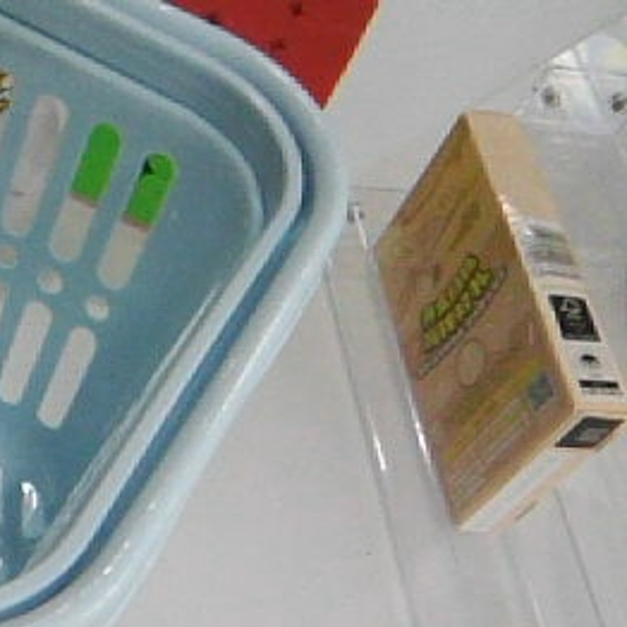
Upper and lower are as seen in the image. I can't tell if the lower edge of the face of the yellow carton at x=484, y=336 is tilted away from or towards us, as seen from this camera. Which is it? Towards.
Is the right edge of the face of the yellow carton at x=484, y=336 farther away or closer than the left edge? Closer.
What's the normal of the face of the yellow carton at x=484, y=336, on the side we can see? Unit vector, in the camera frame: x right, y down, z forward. x=-0.90, y=-0.10, z=-0.43
